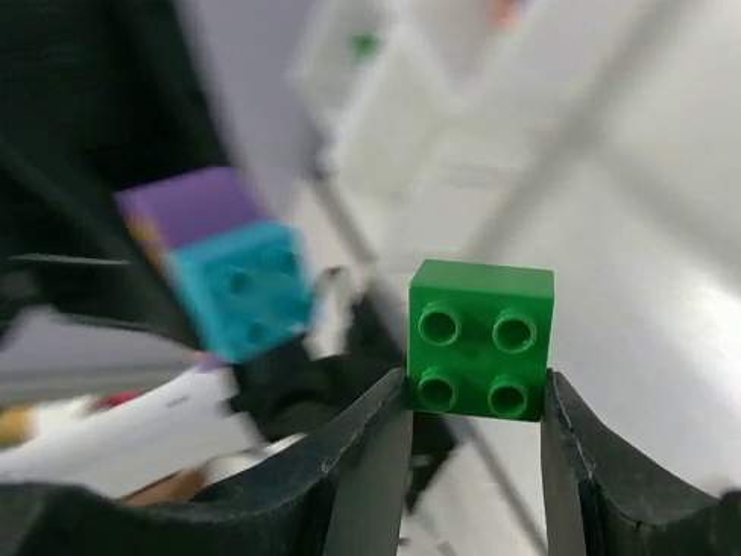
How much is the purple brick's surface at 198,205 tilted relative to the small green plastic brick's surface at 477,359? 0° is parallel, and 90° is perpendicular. 57°.
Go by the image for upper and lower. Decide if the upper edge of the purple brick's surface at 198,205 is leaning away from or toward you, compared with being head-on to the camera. Away.
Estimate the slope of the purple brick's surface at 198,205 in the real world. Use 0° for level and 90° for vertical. 81°.
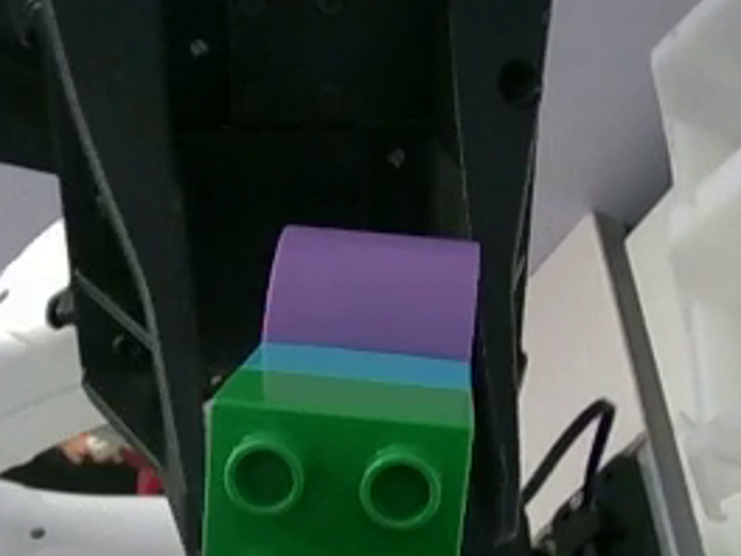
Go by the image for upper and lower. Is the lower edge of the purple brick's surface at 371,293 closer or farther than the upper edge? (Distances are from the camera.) Closer.
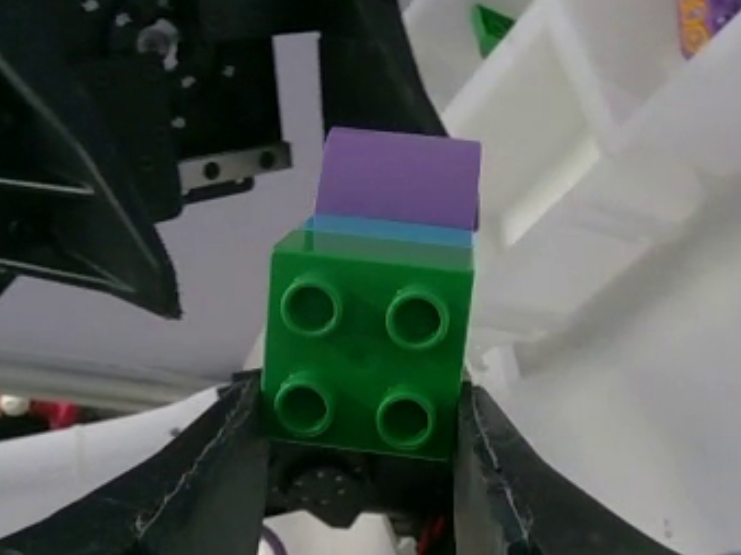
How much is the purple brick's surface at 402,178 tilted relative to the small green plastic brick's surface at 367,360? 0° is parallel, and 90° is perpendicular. 46°.
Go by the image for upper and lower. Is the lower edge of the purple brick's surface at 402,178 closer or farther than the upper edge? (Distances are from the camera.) Closer.
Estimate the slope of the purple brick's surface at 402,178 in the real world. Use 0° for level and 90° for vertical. 62°.
